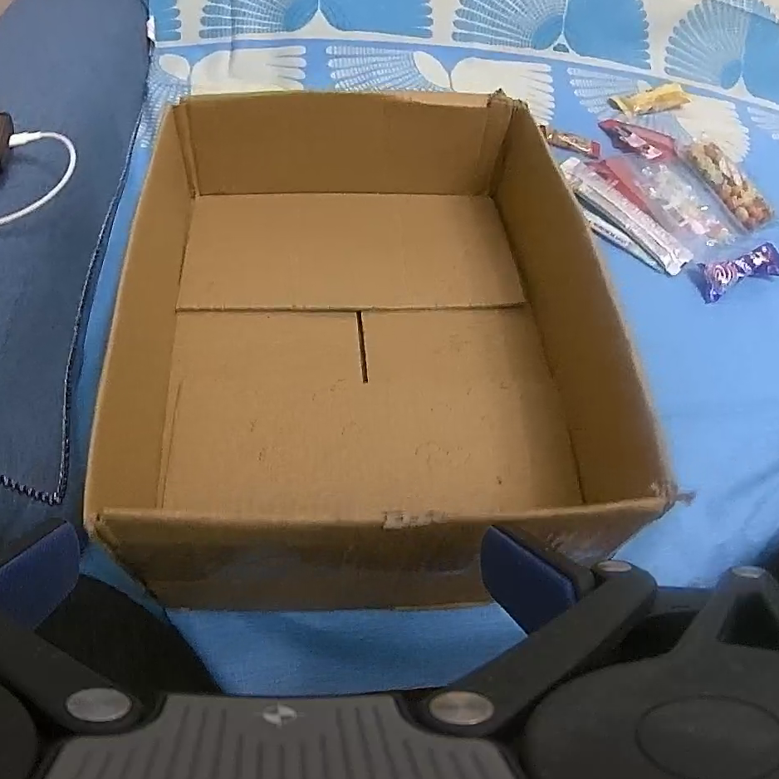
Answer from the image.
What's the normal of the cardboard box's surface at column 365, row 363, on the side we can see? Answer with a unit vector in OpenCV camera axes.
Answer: (0.11, -0.55, -0.83)
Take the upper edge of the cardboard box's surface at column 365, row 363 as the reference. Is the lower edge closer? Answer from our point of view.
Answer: yes
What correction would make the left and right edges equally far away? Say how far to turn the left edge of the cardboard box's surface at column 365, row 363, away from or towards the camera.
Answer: turn it 6 degrees away from the camera
